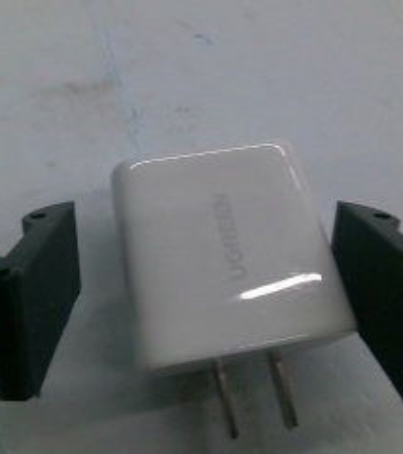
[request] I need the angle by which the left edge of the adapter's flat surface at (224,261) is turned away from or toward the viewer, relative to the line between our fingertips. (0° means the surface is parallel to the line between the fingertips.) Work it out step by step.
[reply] Normal (right, down, forward): (0.09, -0.43, -0.90)
Line between the fingertips: (1.00, 0.00, 0.08)
Result: 1 degree toward
